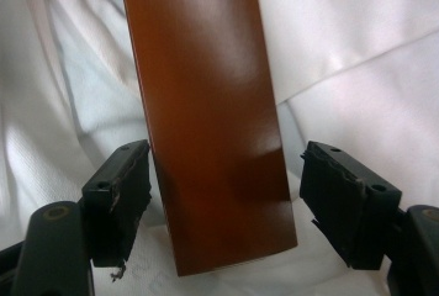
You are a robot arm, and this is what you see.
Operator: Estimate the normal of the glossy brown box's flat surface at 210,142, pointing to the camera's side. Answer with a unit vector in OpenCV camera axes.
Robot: (0.13, 0.06, -0.99)
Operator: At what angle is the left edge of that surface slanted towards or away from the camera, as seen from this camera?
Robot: 6° towards
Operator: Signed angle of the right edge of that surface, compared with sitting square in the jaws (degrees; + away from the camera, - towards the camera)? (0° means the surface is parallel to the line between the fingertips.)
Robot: 3
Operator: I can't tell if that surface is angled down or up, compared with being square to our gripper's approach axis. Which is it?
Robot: up
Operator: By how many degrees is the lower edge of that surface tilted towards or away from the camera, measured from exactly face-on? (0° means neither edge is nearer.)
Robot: 2° away
